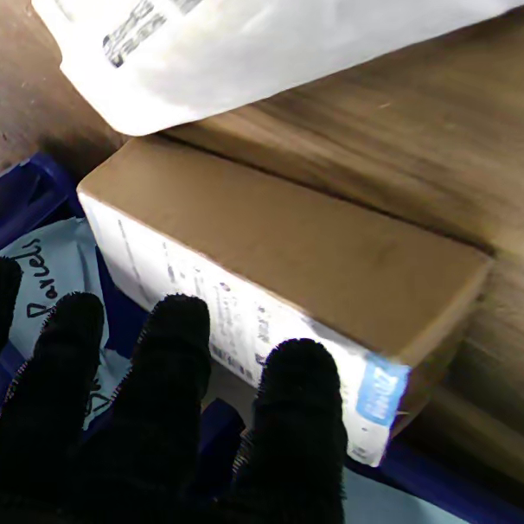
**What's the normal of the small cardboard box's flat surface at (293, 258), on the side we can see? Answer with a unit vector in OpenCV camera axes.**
x=-0.05, y=-0.59, z=-0.81

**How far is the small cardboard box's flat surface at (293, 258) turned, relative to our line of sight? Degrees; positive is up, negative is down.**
37

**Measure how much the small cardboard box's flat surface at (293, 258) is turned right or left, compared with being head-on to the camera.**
Left by 1°.

